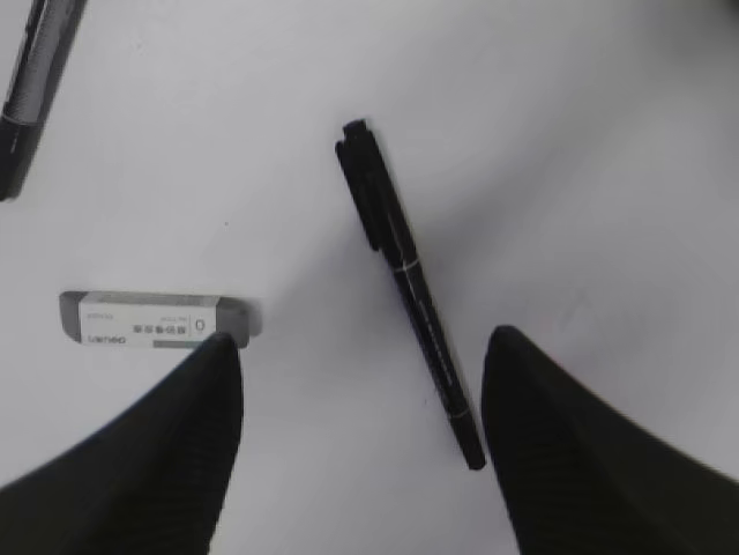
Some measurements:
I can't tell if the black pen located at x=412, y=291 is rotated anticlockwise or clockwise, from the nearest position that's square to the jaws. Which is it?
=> Anticlockwise.
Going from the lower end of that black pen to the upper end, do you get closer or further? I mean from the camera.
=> Closer.
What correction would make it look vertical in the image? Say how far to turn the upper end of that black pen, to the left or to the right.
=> Turn it to the right by 21 degrees.
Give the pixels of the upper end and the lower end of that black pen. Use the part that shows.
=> x=349, y=124 and x=480, y=468
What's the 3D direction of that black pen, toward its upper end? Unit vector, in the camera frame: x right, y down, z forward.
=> (-0.35, -0.86, -0.38)
